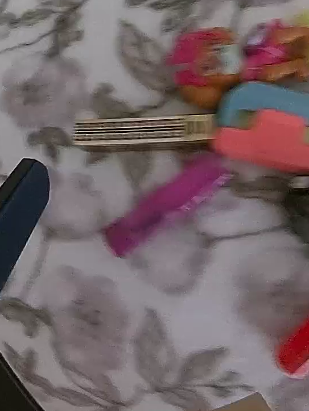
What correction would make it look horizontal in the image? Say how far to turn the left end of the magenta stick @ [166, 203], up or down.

Turn it 36° up

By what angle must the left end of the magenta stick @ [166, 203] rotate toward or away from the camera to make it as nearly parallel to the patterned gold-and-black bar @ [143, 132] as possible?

Turn it 2° away from the camera

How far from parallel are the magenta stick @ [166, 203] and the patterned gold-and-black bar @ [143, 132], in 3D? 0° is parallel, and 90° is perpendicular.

36°

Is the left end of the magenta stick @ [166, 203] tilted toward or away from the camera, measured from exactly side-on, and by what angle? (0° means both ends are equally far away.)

10° away from the camera

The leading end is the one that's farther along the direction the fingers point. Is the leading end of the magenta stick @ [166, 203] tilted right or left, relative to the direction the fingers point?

Right

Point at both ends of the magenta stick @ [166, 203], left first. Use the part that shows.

[107, 245] and [223, 159]

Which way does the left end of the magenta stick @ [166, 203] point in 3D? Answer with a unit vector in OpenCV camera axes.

(-0.78, 0.59, 0.19)

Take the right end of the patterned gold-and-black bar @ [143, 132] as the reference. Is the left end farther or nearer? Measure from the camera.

Farther

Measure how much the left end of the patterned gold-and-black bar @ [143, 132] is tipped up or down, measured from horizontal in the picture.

2° down

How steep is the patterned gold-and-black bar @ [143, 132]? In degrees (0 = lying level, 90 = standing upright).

1°

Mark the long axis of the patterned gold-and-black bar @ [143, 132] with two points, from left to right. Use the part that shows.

[72, 134] and [214, 129]

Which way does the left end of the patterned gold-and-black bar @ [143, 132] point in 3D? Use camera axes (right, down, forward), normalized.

(-0.97, 0.00, 0.23)

